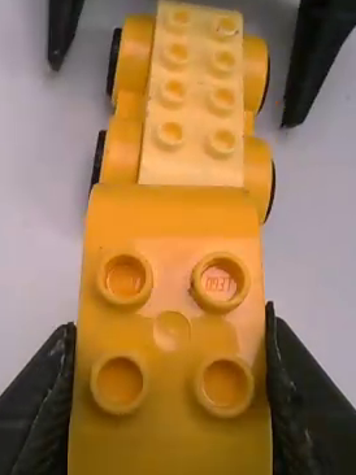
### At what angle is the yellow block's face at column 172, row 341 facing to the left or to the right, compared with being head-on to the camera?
right by 3°

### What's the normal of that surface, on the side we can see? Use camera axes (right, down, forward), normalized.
[0.06, -0.26, -0.96]

